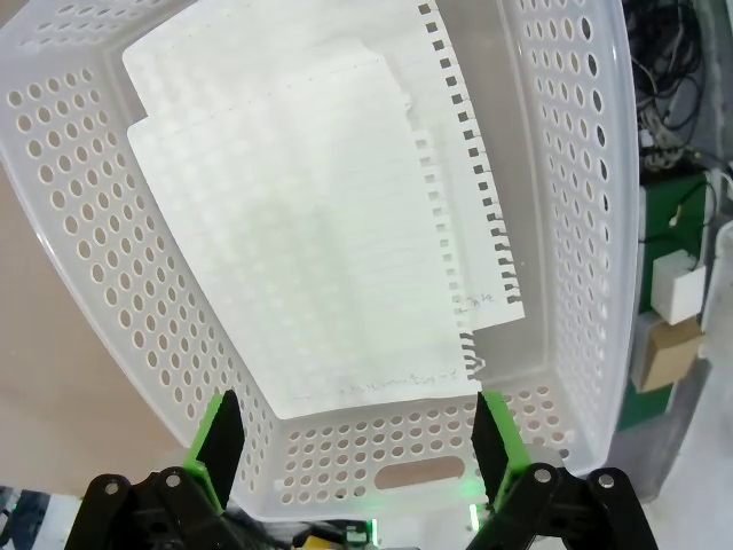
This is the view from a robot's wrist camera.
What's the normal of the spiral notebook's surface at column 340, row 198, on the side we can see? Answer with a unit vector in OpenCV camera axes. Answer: [-0.02, 0.52, -0.86]
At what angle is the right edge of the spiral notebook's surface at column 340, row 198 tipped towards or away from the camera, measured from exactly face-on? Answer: 5° towards the camera
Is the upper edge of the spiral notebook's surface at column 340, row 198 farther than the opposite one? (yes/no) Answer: No
